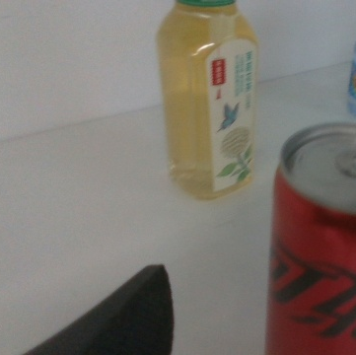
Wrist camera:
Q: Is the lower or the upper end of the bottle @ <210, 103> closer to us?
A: upper
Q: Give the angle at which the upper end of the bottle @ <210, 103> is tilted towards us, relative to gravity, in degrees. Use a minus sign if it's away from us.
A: 3
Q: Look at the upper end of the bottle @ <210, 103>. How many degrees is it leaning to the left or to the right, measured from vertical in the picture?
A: 4° left
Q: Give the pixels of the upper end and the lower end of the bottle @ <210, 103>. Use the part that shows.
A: <203, 0> and <217, 198>
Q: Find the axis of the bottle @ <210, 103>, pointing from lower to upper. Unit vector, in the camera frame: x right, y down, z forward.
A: [-0.10, -0.81, -0.58]
